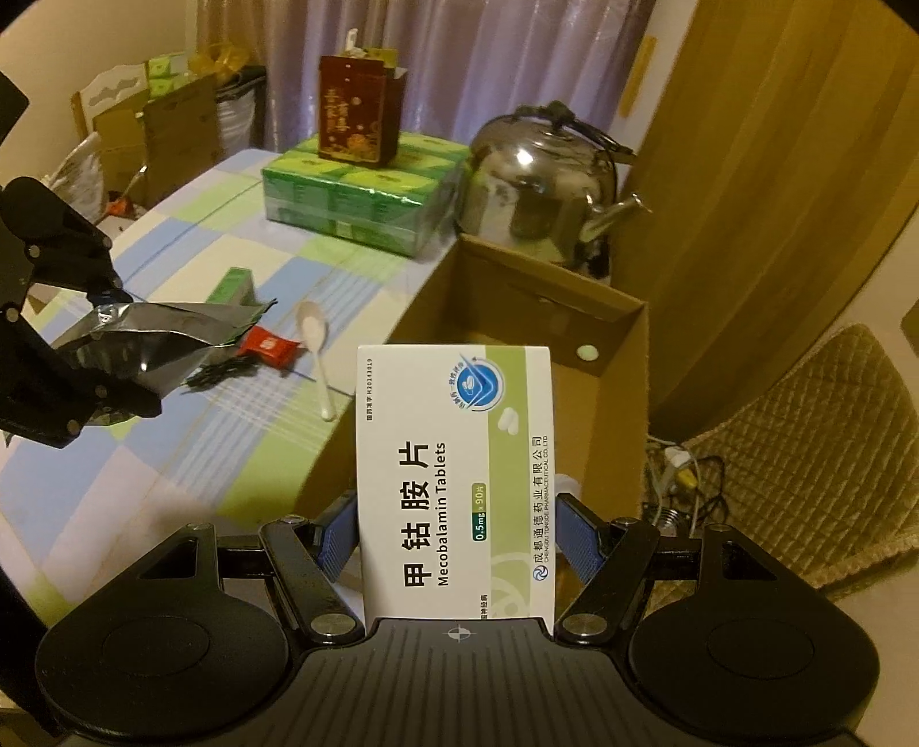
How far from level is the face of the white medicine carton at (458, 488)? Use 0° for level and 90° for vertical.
27°.
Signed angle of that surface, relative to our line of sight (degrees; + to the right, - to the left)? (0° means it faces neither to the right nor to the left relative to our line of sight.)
8
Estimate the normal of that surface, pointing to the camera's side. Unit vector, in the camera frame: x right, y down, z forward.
x=0.14, y=-0.19, z=-0.97
